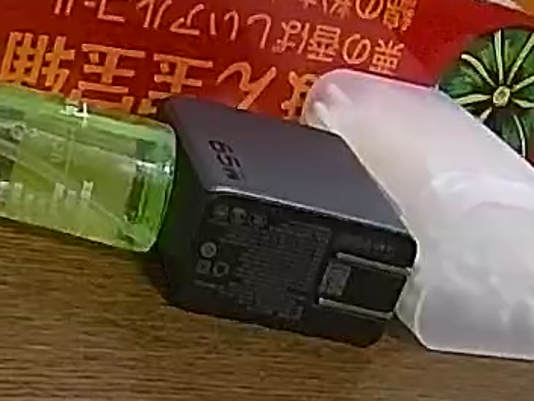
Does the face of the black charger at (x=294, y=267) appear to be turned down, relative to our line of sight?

yes

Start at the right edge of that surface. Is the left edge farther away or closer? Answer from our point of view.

closer

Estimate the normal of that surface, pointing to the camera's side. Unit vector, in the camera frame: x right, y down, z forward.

[0.31, 0.40, -0.86]

